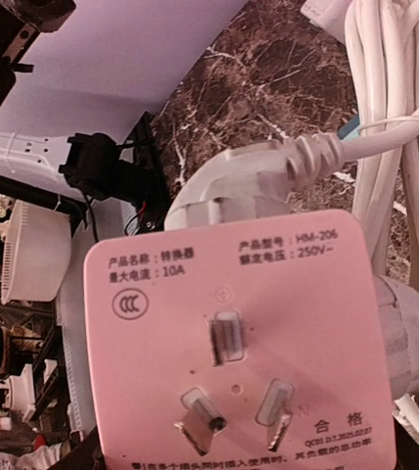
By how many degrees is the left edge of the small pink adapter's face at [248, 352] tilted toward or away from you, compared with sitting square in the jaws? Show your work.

Normal (right, down, forward): [-0.11, -0.25, -0.96]
Line between the fingertips: [0.99, -0.01, -0.12]
Result: toward me by 1°

